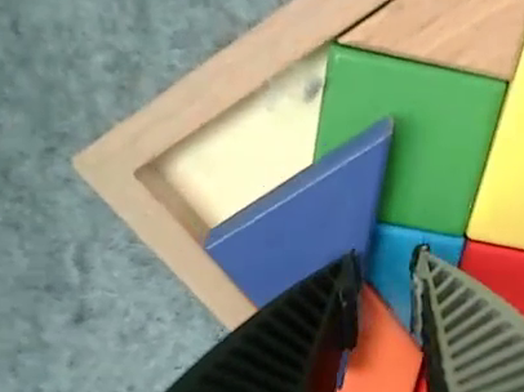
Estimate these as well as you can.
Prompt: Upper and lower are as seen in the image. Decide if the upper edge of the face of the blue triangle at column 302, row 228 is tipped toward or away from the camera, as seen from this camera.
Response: toward

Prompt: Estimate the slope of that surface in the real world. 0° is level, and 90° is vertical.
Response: 9°

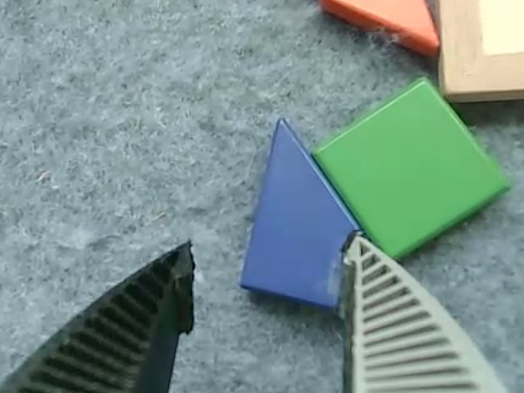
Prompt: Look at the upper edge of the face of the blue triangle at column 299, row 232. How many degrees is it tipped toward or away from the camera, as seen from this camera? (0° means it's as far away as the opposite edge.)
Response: 4° away

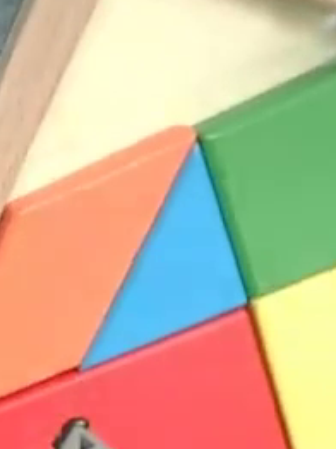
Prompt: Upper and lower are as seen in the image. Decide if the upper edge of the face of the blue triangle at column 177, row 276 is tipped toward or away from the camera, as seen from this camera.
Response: toward

